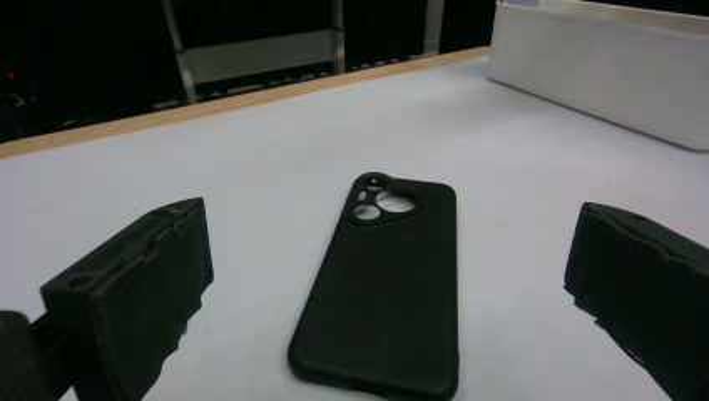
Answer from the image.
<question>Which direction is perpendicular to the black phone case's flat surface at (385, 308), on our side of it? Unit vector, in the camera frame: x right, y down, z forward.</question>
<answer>[0.00, -0.80, -0.59]</answer>
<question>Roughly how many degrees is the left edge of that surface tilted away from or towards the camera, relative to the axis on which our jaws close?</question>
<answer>0°.</answer>
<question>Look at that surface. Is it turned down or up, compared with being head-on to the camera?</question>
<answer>Up.</answer>
